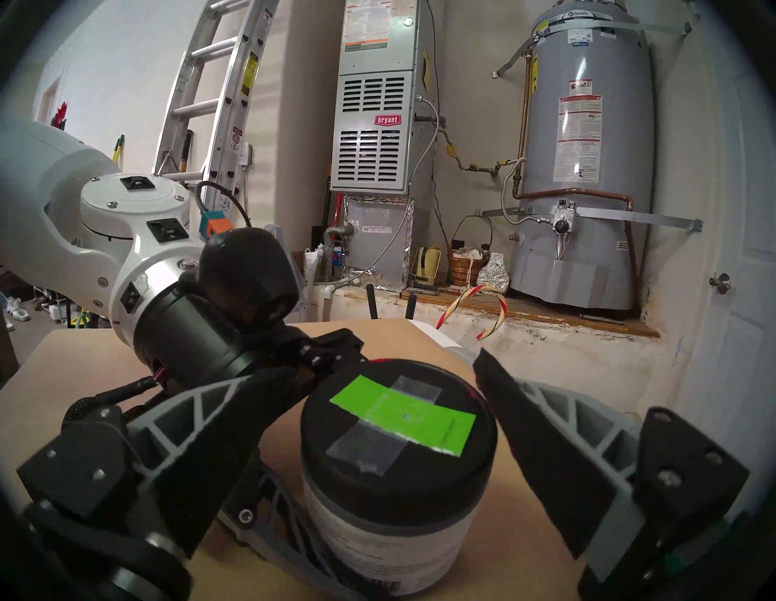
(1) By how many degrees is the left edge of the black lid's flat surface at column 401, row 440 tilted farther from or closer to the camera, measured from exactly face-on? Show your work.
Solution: Normal (right, down, forward): (0.05, -0.91, -0.41)
Result: 5 degrees closer
